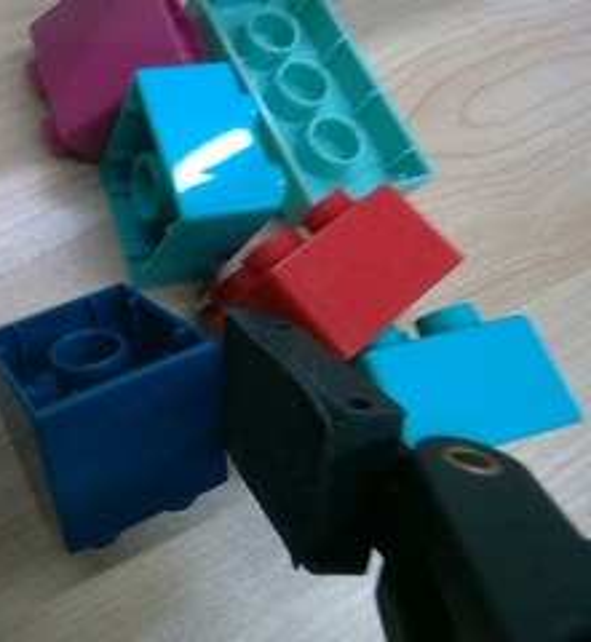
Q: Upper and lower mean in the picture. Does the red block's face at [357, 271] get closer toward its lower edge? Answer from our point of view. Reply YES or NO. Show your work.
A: Normal (right, down, forward): [0.47, -0.30, -0.83]
Result: YES
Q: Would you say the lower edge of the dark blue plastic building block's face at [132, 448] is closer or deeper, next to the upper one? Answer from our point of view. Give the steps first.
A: Normal (right, down, forward): [0.72, 0.32, -0.62]
Result: Deeper
